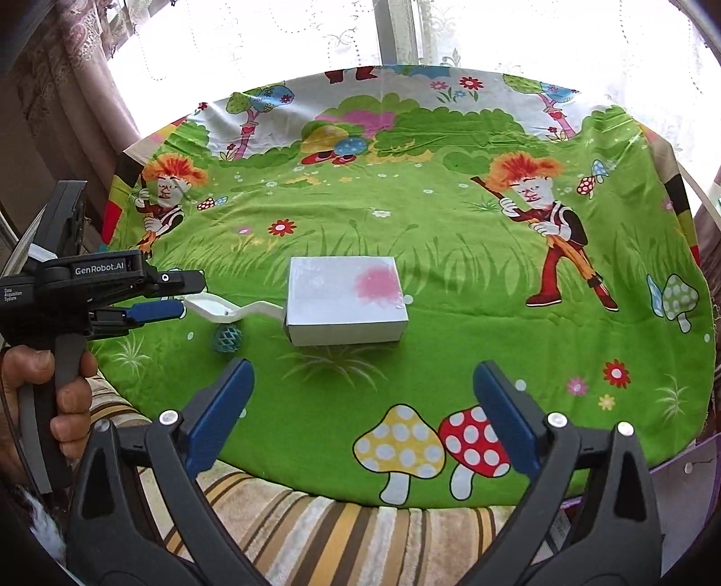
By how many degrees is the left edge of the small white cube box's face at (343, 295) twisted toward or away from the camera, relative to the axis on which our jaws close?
toward the camera by 6°
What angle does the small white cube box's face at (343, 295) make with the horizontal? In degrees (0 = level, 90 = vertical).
14°
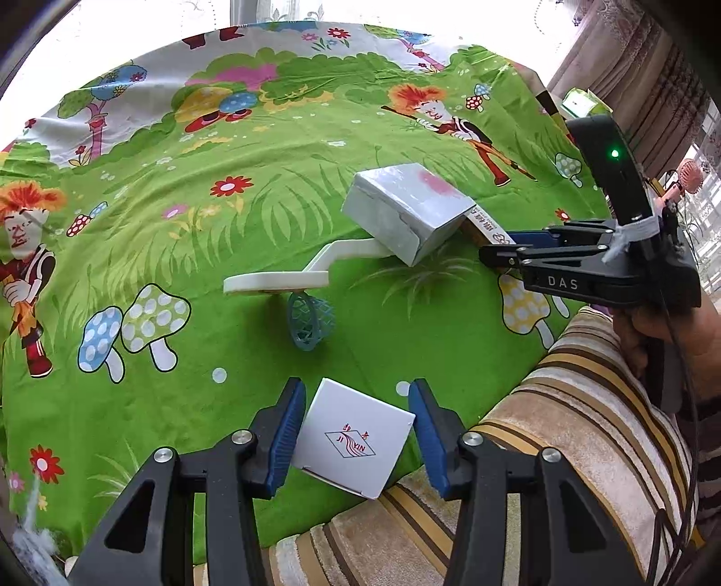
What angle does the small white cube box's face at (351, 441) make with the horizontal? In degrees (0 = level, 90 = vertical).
6°
